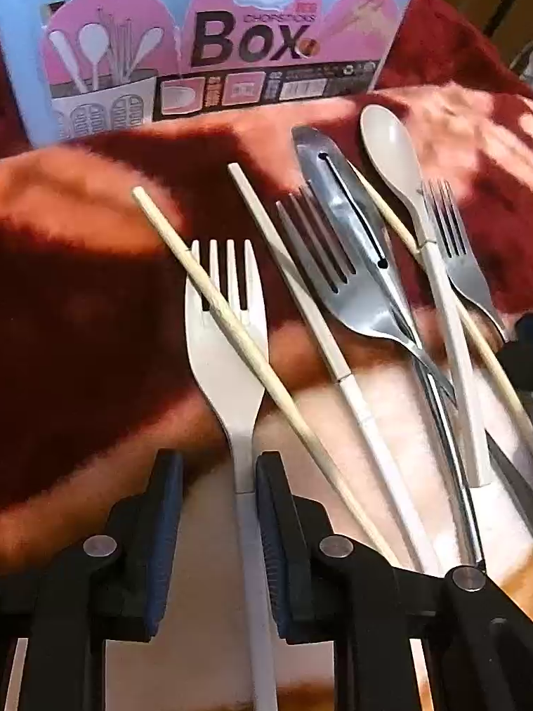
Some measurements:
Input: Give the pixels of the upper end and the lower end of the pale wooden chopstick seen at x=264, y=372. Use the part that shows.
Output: x=135, y=187 and x=388, y=559
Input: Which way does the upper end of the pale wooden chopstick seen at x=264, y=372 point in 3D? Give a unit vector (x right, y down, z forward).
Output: [-0.57, -0.82, 0.06]
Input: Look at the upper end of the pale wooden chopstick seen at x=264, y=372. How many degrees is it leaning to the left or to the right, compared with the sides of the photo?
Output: 34 degrees left
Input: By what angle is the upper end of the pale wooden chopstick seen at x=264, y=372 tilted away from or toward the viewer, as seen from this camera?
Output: 2 degrees away
